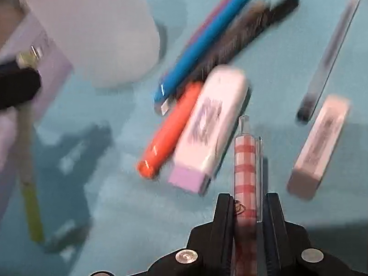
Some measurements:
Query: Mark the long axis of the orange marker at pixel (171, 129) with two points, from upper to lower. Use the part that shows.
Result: (199, 82) and (144, 177)
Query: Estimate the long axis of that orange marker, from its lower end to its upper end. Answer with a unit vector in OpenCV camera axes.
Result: x=0.47, y=-0.85, z=0.25
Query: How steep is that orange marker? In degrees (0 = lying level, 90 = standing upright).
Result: 2 degrees
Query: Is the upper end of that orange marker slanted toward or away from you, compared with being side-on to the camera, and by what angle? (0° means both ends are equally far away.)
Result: away from me by 15 degrees
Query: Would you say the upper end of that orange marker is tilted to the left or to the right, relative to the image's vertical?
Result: to the right
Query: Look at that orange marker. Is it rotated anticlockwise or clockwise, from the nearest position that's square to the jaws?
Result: clockwise
